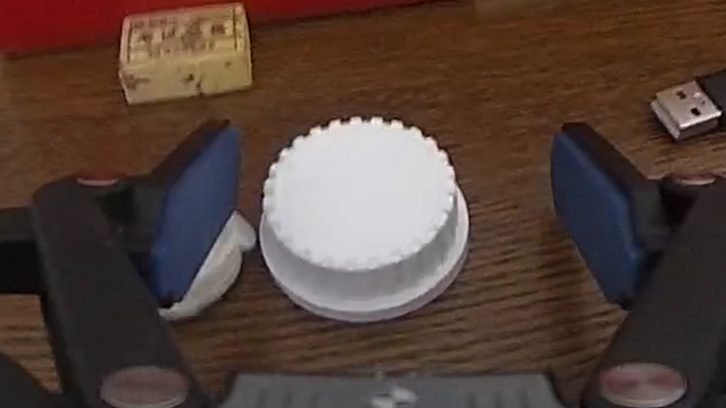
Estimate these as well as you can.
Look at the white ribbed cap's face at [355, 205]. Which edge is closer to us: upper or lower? Lower
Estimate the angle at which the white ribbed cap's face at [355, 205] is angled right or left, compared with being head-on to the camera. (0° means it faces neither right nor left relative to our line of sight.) 6° left
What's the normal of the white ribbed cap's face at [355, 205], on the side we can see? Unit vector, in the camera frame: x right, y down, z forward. [-0.07, -0.58, -0.81]
